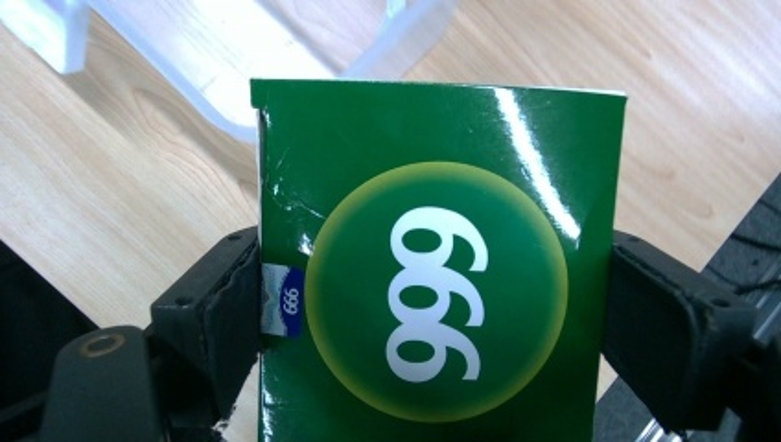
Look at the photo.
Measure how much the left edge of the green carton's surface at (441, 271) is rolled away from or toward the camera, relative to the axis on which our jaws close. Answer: 1 degree away
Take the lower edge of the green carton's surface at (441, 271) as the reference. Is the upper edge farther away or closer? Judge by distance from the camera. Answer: closer
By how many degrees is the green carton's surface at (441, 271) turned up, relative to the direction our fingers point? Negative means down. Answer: 12
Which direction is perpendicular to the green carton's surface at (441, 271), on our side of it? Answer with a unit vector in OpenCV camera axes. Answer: [-0.01, 0.11, -0.99]
